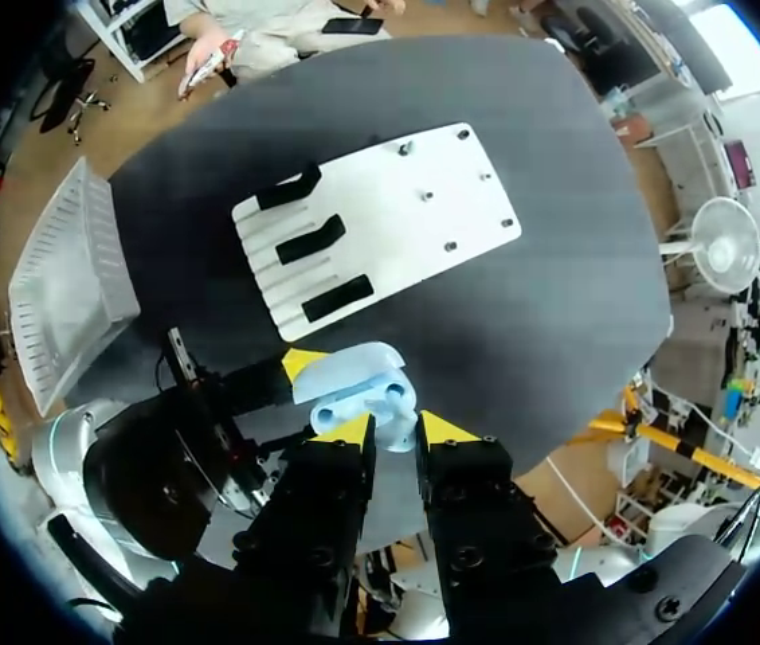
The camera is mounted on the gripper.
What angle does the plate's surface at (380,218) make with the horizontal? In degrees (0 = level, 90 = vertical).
0°
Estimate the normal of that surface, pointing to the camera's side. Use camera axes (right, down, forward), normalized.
(0.12, 0.10, -0.99)
